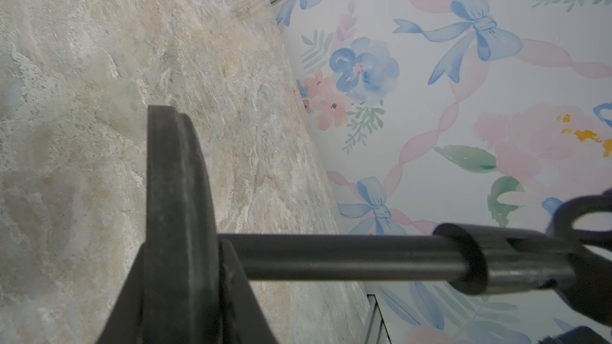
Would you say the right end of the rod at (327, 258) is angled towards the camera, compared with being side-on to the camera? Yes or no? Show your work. Ends: right (468, 262); left (219, 254)
Axis, left to right (right, down, forward): [0.91, -0.01, 0.41]
Result: No.
